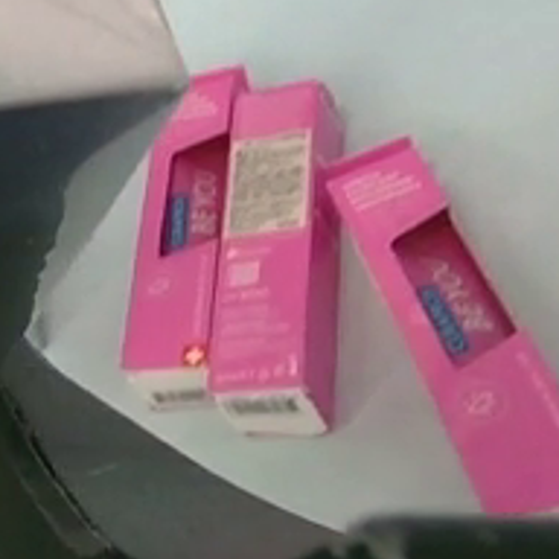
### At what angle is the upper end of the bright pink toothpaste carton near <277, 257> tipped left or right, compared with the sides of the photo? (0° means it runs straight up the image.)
right by 1 degree

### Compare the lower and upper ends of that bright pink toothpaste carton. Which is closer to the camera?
the lower end

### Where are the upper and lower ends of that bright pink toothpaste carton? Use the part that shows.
<280, 82> and <273, 435>

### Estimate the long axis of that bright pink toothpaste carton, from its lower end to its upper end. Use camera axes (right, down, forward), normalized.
x=0.03, y=-0.81, z=0.58

